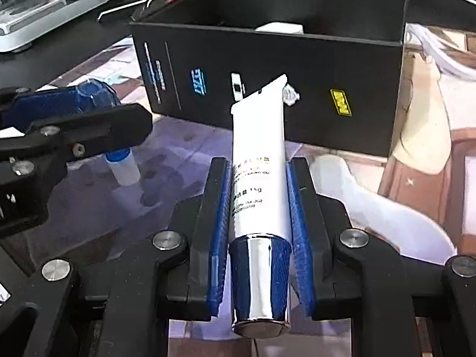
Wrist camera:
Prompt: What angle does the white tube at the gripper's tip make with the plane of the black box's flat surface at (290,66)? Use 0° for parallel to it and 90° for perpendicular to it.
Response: 66 deg.

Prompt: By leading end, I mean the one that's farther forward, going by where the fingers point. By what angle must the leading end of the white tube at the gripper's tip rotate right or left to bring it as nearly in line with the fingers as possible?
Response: 0 deg.

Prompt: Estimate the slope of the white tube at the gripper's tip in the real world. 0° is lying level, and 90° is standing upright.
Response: 3 deg.

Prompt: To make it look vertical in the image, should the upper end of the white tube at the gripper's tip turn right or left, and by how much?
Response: Turn it right by 1 deg.

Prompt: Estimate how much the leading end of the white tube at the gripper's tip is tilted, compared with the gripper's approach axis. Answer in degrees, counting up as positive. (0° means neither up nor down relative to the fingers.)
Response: 17

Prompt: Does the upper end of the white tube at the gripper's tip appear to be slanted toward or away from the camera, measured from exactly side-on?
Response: Away.

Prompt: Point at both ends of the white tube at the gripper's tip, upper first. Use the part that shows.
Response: (257,75) and (261,337)

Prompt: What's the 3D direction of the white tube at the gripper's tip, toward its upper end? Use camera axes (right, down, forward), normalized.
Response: (0.03, -0.73, 0.68)

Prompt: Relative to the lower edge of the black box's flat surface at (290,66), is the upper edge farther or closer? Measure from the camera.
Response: Closer.

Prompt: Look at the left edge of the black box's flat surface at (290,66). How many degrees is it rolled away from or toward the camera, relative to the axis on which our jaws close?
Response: Away by 24 deg.

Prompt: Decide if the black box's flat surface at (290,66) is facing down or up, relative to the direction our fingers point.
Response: Down.

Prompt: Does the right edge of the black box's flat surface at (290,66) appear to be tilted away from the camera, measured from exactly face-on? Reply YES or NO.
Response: NO

